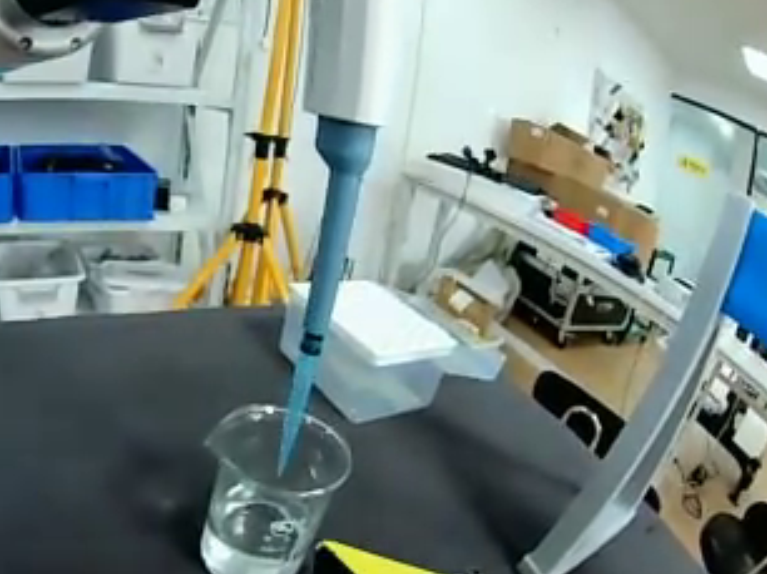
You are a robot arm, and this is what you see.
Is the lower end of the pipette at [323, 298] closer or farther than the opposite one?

farther

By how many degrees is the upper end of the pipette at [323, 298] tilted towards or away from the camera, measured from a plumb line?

2 deg towards the camera

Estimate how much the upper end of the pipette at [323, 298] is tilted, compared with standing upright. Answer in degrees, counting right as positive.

-1

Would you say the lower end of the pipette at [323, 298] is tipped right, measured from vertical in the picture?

no

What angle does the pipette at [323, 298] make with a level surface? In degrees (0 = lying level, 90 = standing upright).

88 deg

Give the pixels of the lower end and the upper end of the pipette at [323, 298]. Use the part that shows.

[279, 471] and [353, 122]

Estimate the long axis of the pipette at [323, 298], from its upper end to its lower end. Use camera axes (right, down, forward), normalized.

x=-0.25, y=0.91, z=0.34

